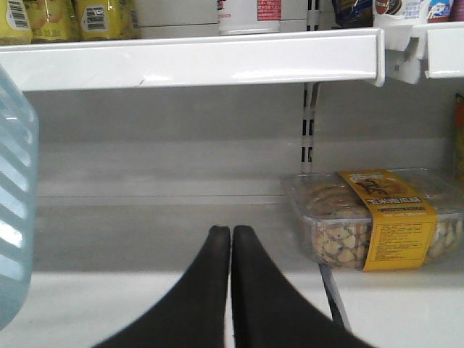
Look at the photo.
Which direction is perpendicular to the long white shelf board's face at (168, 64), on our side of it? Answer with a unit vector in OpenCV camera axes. [-0.08, 0.15, -0.99]
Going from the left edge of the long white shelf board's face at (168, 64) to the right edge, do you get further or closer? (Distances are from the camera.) closer
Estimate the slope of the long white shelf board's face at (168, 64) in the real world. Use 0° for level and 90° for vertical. 76°
